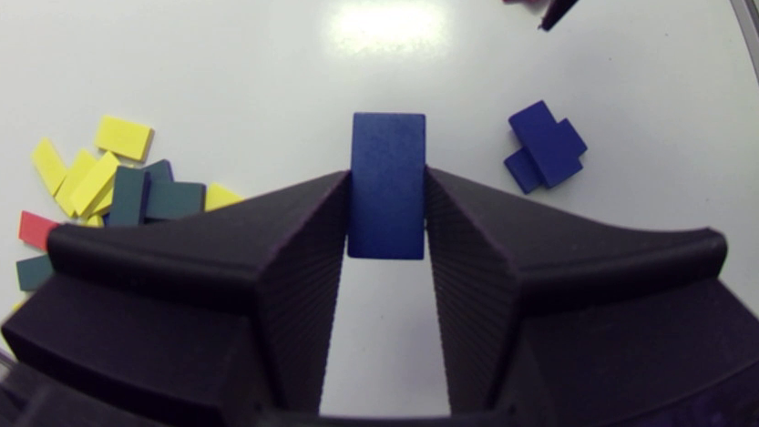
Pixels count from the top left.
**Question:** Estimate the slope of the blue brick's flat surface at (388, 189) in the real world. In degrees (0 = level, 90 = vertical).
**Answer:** 4 deg.

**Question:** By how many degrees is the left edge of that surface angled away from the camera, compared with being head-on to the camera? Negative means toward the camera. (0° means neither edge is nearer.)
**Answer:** 0

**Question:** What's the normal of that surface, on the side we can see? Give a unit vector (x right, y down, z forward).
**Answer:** (-0.02, -0.07, -1.00)

